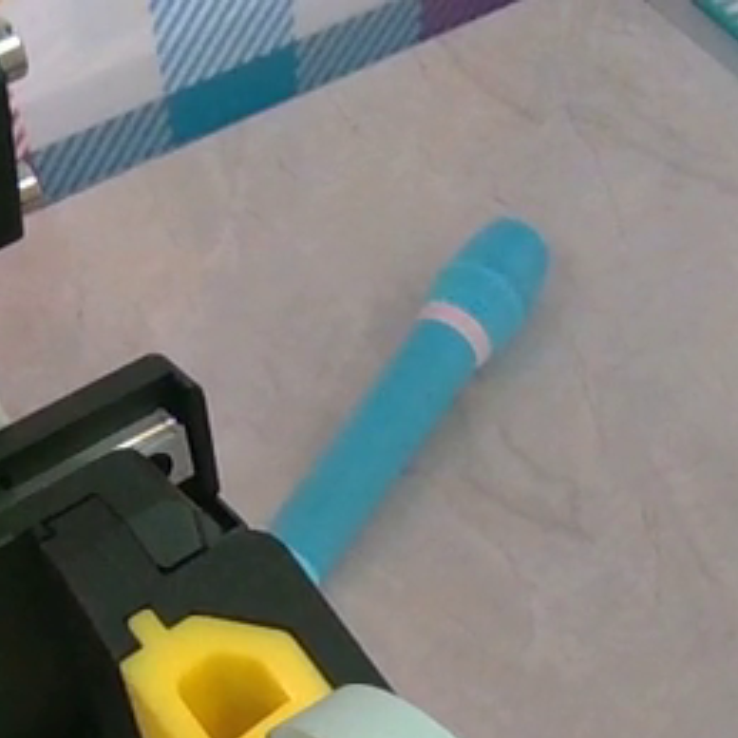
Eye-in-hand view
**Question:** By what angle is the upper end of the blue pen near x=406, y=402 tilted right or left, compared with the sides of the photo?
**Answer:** Right by 37°.

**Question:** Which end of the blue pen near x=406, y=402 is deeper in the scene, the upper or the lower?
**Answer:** The upper end.

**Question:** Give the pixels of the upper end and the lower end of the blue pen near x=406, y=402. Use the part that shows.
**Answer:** x=534, y=230 and x=289, y=559

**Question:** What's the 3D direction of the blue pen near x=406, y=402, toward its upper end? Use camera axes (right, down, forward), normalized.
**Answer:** x=0.53, y=-0.68, z=0.50

